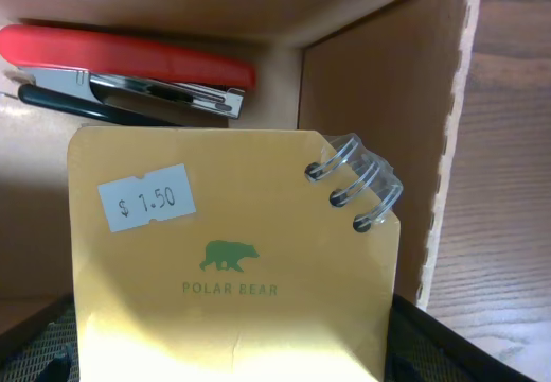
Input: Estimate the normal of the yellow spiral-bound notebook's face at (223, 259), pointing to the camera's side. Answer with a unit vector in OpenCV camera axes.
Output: [0.15, 0.08, -0.99]
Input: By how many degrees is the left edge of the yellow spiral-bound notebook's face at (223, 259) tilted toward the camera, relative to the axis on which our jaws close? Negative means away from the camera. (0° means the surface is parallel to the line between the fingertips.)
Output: 1
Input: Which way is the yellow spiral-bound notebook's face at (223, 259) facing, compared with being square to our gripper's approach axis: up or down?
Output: up
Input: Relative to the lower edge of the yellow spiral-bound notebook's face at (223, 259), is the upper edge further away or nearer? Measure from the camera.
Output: nearer
